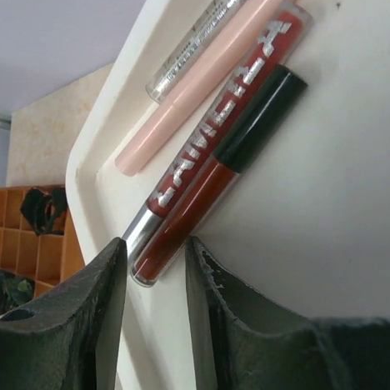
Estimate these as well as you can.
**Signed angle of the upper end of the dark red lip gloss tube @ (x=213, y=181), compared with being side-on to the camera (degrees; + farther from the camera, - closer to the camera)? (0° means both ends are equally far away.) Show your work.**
Ends: upper (x=296, y=75); lower (x=135, y=281)
Axis, lower to upper (right, down, forward): (0.58, -0.75, -0.31)
Result: -17

